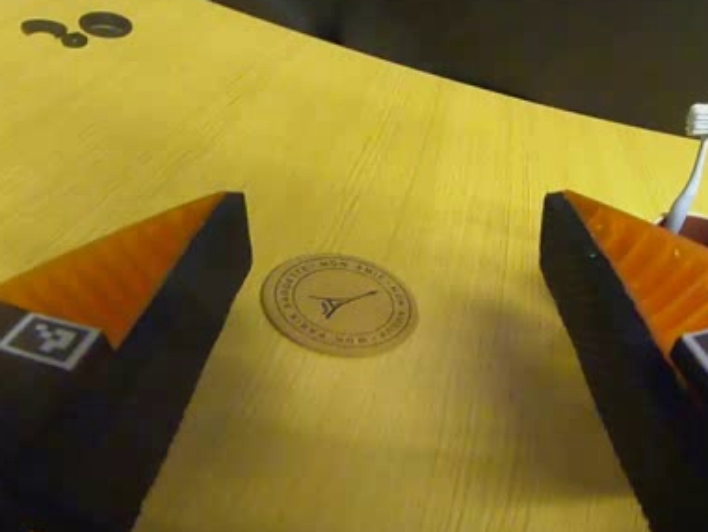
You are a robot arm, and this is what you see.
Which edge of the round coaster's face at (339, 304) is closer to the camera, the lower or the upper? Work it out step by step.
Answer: Normal (right, down, forward): [0.24, -0.59, -0.77]
Result: the lower edge
